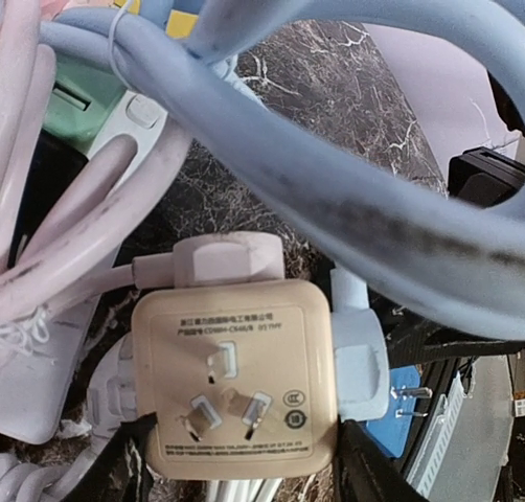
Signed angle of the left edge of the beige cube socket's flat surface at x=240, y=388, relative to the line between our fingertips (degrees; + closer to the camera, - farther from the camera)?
-3
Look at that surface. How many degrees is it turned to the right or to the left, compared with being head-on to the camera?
4° to the left.
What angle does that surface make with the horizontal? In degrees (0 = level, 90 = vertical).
43°.
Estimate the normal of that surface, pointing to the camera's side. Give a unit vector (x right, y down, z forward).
x=-0.02, y=-0.25, z=-0.97
